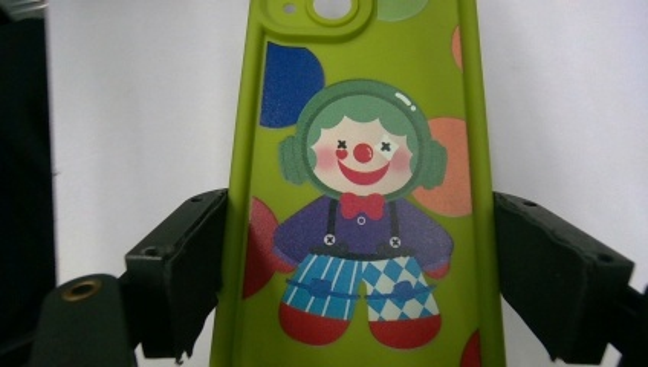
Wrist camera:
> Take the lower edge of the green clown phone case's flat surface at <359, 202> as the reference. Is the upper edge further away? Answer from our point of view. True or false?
True
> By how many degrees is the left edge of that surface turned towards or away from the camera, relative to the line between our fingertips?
0 degrees
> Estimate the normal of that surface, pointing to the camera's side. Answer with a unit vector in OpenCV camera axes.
(0.00, -0.25, -0.97)
